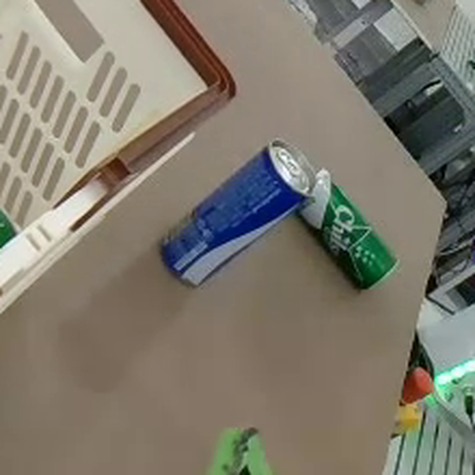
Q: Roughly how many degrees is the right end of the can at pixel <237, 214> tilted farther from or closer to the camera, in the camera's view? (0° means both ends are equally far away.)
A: closer to the camera by 29°
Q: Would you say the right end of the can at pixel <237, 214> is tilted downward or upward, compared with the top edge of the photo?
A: upward
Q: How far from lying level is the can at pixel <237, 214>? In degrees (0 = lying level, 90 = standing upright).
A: 88°
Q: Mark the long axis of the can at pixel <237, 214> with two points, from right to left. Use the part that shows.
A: <304, 159> and <170, 270>
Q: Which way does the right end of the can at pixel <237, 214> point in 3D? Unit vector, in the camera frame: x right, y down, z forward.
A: (0.67, -0.54, -0.50)
